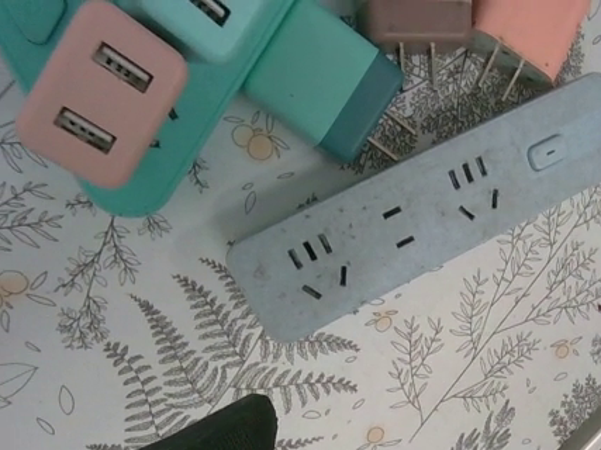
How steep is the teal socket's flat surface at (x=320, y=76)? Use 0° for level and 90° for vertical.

12°

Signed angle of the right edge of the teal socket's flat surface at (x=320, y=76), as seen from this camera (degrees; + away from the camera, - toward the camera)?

16

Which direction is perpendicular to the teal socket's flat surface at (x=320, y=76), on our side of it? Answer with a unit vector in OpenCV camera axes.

[0.24, 0.24, -0.94]

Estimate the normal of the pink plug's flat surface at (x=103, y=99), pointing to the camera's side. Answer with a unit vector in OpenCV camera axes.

[0.19, 0.16, -0.97]

